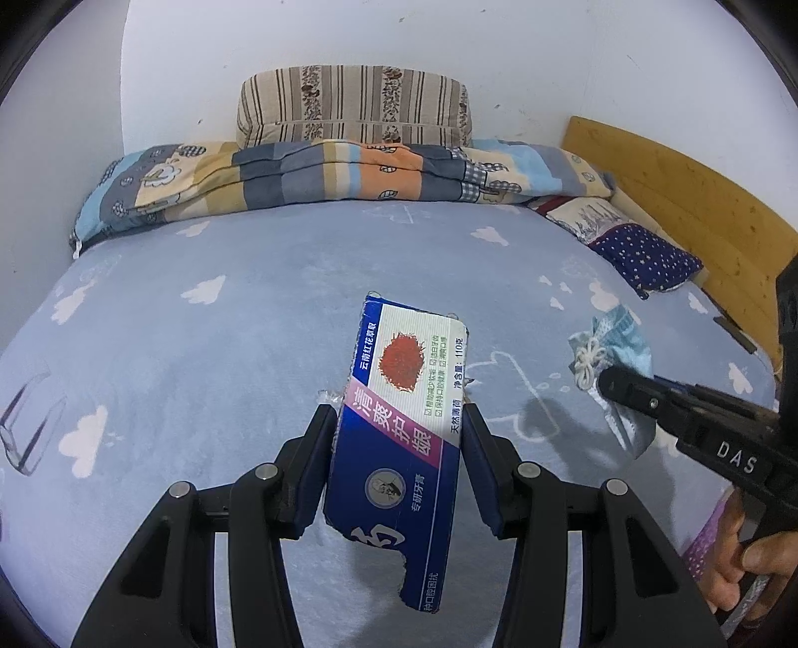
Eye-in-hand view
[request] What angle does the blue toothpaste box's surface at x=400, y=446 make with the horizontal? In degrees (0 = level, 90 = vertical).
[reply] 20°
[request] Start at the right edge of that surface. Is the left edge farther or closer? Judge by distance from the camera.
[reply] Closer
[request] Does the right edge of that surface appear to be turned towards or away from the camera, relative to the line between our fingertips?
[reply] Away
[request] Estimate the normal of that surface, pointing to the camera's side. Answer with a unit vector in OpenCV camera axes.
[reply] (0.19, -0.50, -0.85)
